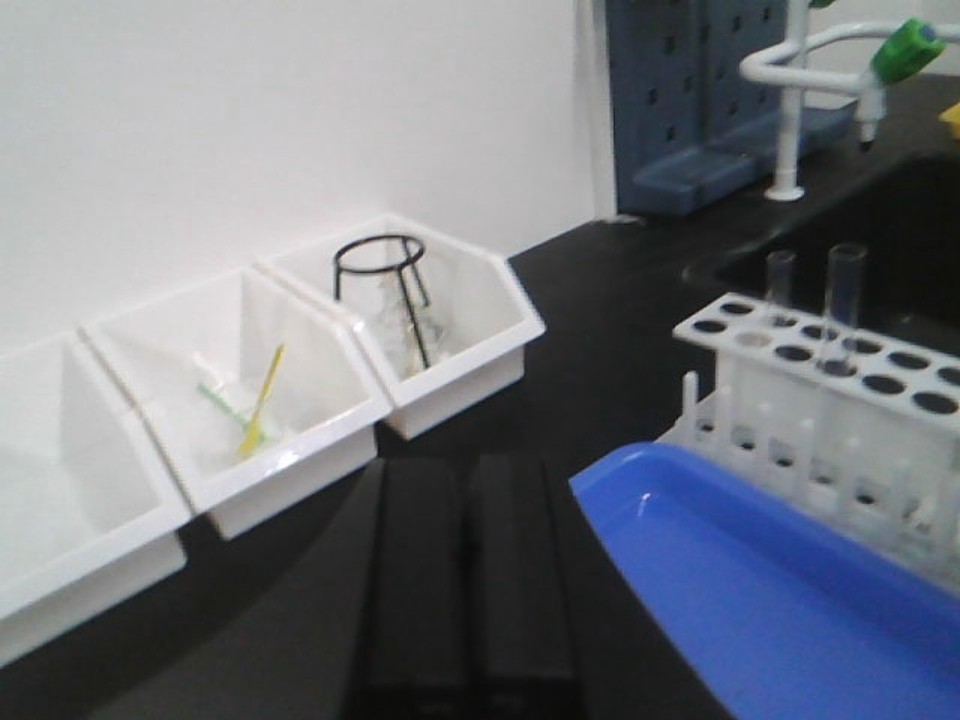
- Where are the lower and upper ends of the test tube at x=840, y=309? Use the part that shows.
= x=833, y=374 and x=848, y=243
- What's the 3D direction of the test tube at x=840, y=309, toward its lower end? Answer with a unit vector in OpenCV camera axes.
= [0.20, 0.74, 0.64]
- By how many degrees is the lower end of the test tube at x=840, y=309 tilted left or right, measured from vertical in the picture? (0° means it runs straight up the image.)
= 7° left
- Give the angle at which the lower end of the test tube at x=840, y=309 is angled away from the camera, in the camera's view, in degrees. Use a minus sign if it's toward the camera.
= 38
